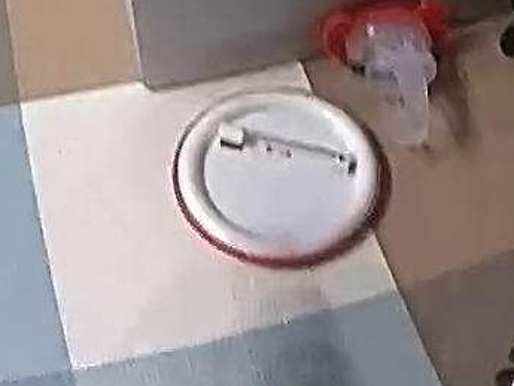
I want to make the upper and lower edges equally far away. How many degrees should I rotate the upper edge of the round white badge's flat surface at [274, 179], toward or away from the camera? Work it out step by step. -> Normal (right, down, forward): x=0.00, y=-0.45, z=-0.89
Result: turn it 27 degrees toward the camera
